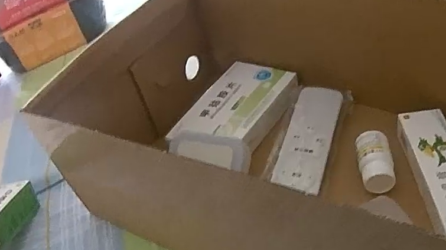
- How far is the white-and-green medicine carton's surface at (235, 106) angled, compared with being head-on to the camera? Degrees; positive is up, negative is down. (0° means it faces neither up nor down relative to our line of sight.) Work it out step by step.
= Normal (right, down, forward): x=-0.23, y=-0.72, z=-0.65
Result: 50
